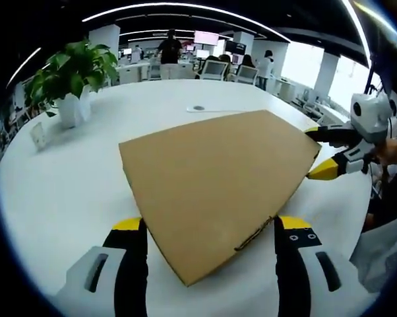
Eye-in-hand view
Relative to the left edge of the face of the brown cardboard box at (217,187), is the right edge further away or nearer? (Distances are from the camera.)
further away
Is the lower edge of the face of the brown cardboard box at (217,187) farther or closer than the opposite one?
closer
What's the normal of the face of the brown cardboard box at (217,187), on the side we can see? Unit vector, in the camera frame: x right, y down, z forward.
x=0.08, y=-0.72, z=-0.69
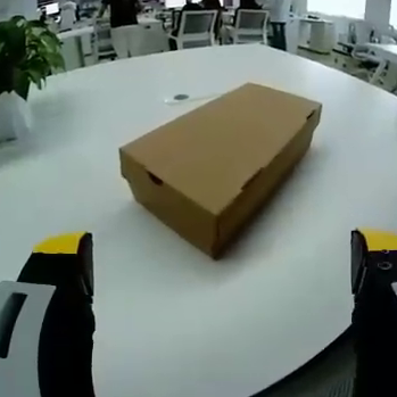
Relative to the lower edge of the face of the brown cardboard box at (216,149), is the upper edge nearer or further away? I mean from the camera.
further away
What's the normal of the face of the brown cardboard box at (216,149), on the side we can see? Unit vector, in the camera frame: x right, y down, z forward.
x=-0.05, y=-0.67, z=-0.74
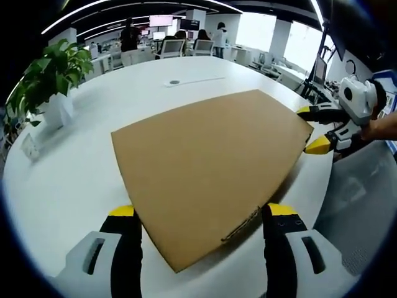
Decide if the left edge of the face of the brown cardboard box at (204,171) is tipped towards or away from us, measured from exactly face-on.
towards
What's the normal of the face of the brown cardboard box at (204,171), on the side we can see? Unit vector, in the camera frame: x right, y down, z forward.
x=0.09, y=-0.64, z=-0.77
